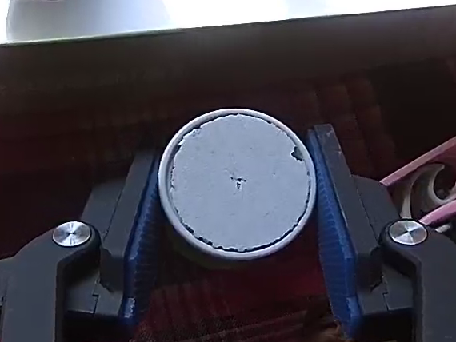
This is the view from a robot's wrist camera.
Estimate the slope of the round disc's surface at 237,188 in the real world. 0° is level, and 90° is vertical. 7 degrees.
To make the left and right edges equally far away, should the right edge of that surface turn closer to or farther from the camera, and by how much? Turn it 5 degrees closer to the camera.
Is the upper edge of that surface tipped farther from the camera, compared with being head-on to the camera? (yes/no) Yes.
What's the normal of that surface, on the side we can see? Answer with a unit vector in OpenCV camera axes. (0.07, -0.29, -0.95)
